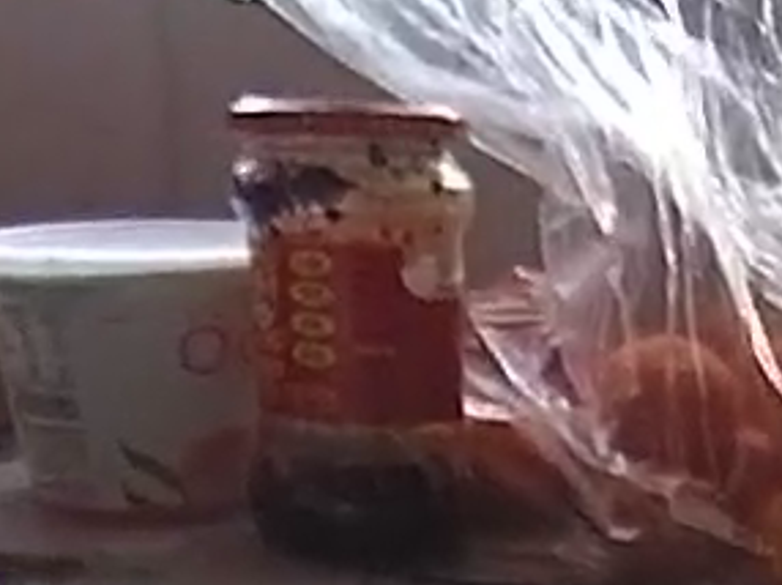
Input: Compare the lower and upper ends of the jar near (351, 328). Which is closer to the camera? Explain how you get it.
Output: Ends: upper (352, 100); lower (344, 559)
Axis, lower to upper (right, down, forward): [0.06, -0.99, -0.12]
Result: The upper end.
